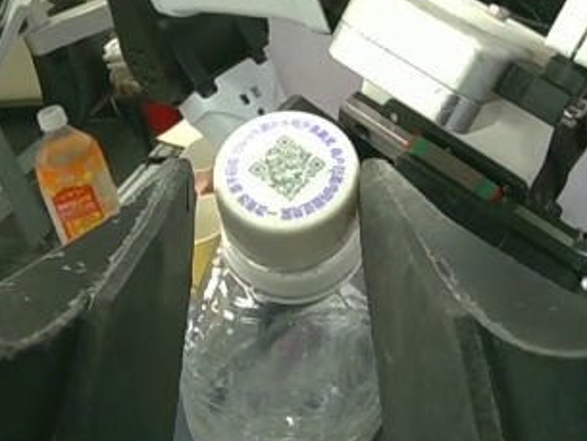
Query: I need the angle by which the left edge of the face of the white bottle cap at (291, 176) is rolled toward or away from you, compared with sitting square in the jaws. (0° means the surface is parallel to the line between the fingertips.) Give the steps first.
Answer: Normal (right, down, forward): (-0.07, -0.49, -0.87)
Line between the fingertips: (1.00, -0.01, 0.01)
Result: 4° away
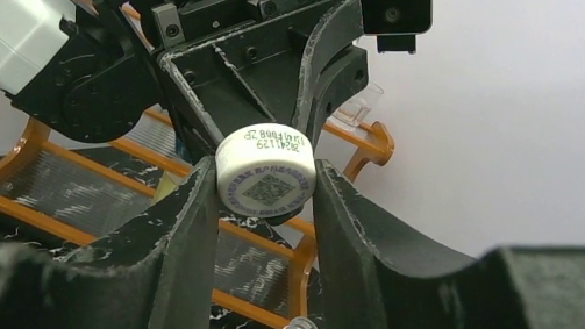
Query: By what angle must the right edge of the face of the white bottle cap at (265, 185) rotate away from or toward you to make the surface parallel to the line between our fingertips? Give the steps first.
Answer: Normal (right, down, forward): (0.10, 0.78, -0.61)
Line between the fingertips: (1.00, -0.01, 0.04)
Result: Turn it 4° toward me
